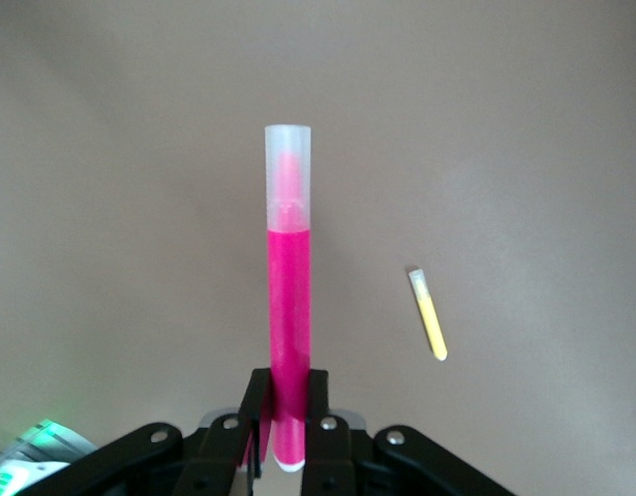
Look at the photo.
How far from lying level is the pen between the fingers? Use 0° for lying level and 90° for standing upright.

14°

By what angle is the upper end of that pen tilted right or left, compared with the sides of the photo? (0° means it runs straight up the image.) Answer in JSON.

{"direction": "left", "degrees": 1}

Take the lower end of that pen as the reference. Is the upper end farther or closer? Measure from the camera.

Closer

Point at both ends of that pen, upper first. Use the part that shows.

(286, 125) and (291, 471)

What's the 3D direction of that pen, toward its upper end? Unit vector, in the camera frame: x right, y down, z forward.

x=0.00, y=-0.98, z=-0.18

